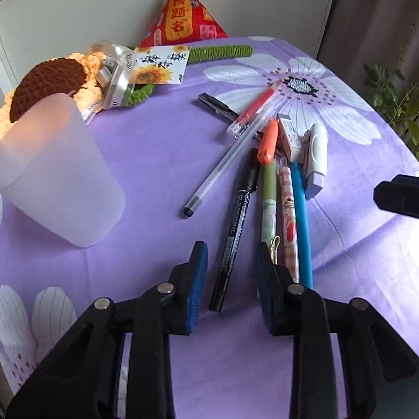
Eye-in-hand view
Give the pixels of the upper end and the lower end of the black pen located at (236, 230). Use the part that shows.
(256, 149) and (214, 311)

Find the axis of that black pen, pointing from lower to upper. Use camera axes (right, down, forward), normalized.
x=0.29, y=-0.87, z=0.41

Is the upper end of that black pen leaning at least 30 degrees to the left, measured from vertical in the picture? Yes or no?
No

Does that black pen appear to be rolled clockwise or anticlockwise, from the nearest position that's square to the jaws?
Clockwise

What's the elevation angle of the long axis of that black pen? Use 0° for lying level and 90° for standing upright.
0 degrees

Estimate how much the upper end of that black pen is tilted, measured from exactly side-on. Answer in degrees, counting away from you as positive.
24

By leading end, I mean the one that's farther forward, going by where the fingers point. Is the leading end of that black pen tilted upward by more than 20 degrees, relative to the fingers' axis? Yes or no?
Yes

